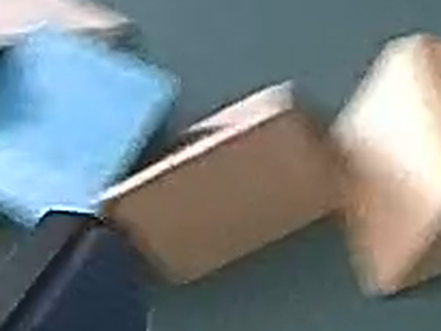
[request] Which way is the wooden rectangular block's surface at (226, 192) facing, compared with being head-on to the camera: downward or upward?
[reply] down
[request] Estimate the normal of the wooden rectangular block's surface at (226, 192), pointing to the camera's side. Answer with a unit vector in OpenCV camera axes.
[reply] [0.29, 0.69, -0.66]
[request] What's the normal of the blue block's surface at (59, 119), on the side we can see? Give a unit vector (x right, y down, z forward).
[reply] [-0.48, -0.48, -0.74]
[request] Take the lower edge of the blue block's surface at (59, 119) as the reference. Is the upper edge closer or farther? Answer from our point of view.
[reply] farther
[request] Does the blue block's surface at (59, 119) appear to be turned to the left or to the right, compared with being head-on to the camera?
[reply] left
